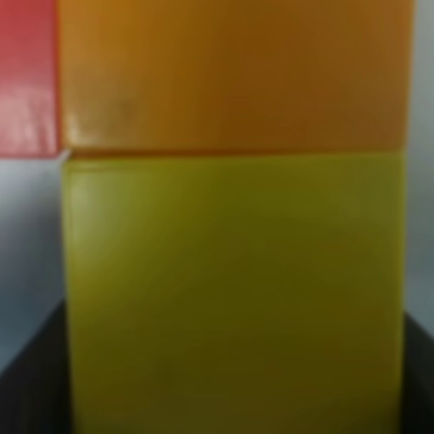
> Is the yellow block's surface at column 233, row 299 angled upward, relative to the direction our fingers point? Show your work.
Normal (right, down, forward): (0.04, 0.16, -0.99)
Fingers: (-0.04, -0.46, 0.89)
Result: Yes.
